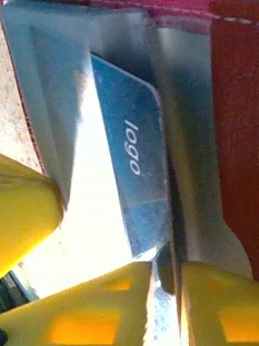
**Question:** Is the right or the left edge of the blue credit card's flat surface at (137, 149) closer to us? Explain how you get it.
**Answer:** Normal (right, down, forward): x=-0.79, y=0.41, z=-0.45
Result: right

